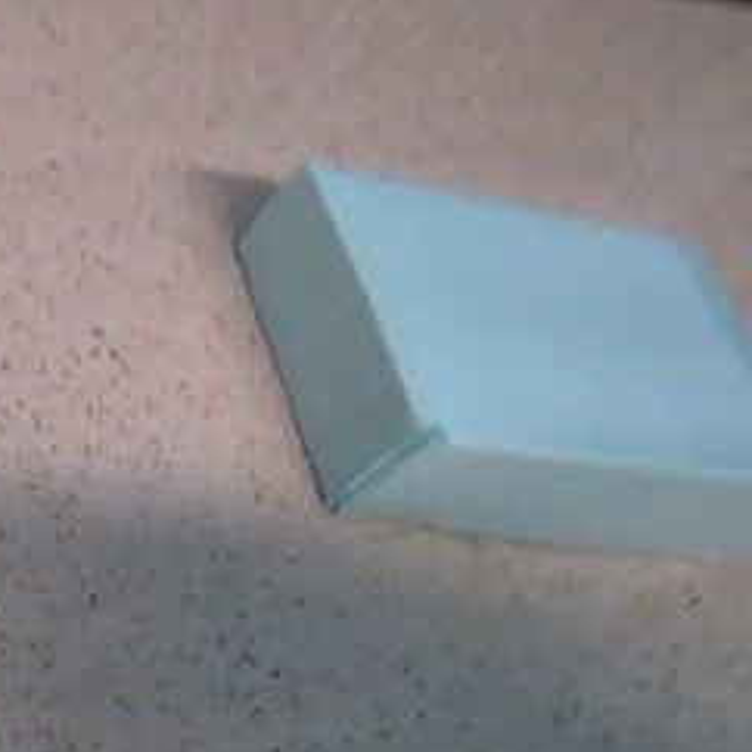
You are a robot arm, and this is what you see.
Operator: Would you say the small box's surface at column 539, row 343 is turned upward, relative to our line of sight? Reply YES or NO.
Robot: YES
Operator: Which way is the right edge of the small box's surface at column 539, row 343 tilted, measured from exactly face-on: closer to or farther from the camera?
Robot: Farther.
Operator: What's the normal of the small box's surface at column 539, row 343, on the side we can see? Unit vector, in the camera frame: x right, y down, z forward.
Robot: (0.60, -0.57, -0.56)
